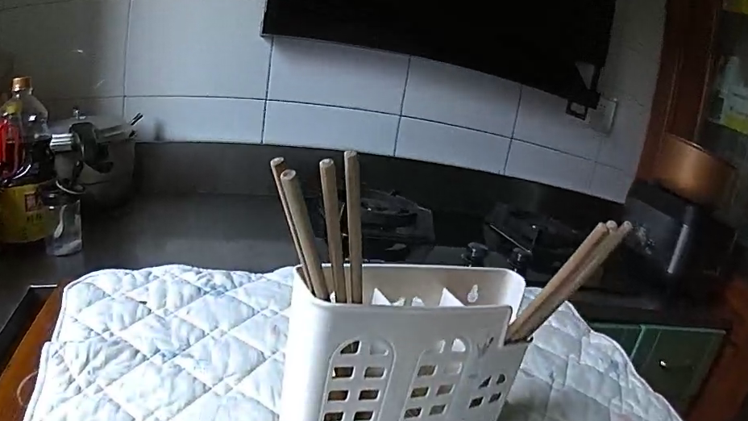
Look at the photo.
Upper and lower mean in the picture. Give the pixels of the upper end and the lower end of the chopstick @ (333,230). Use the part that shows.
(326,158) and (340,302)
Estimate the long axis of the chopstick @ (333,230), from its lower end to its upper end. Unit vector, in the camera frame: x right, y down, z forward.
x=-0.01, y=-0.79, z=-0.61
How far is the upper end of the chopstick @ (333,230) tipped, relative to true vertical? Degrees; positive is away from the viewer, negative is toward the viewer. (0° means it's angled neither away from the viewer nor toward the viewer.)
-23
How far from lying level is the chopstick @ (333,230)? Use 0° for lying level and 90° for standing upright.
65 deg
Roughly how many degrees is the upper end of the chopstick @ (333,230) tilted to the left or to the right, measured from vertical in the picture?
left by 6 deg
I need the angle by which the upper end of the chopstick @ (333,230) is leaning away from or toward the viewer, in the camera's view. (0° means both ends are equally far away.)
toward by 41 deg
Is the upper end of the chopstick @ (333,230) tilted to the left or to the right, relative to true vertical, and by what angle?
left by 11 deg
